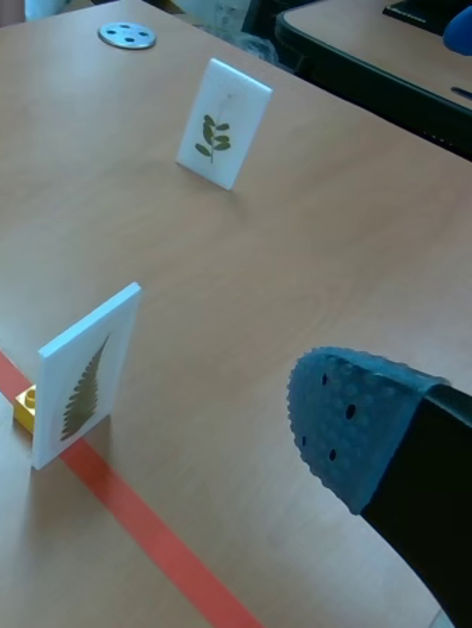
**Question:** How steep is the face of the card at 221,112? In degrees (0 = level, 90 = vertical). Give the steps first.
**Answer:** Normal (right, down, forward): [-0.42, 0.47, -0.78]
Up: [0.35, -0.66, -0.66]
Result: 87°

